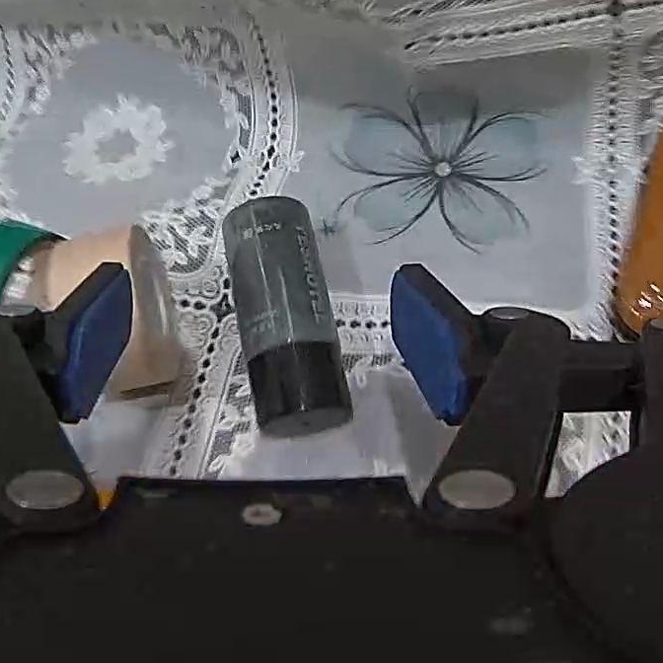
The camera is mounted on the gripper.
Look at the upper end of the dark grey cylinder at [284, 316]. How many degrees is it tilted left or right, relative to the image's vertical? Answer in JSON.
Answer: {"direction": "left", "degrees": 11}
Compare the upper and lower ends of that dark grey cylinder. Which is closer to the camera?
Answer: Lower
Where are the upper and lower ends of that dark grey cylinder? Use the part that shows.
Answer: [260, 197] and [308, 434]
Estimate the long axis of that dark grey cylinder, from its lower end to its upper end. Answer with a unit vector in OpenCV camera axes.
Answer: [-0.21, -0.92, 0.34]
